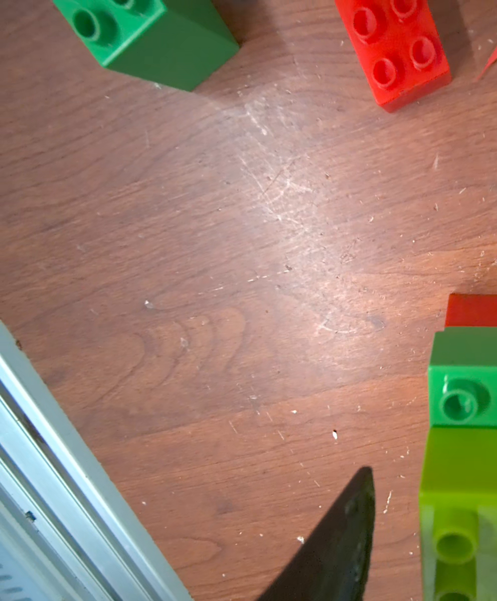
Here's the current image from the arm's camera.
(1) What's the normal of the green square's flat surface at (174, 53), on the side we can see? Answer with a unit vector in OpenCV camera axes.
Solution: [0.56, 0.83, -0.05]
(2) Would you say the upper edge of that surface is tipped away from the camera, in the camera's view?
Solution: nope
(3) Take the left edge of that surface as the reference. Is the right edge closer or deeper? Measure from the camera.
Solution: deeper
